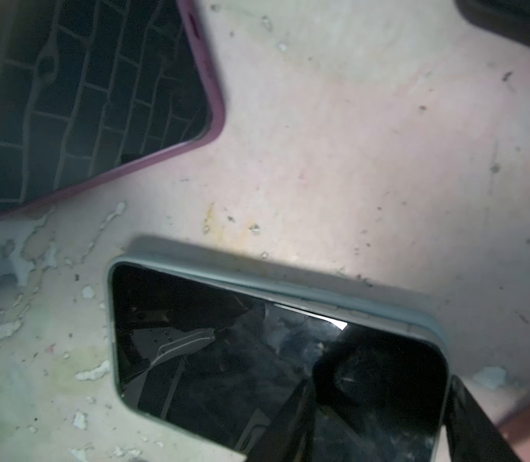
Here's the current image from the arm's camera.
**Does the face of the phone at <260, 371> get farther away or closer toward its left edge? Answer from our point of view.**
farther away

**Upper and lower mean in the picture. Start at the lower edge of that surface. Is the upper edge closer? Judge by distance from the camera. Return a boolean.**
true

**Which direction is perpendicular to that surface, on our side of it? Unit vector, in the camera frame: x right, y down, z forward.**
x=-0.55, y=0.10, z=-0.83

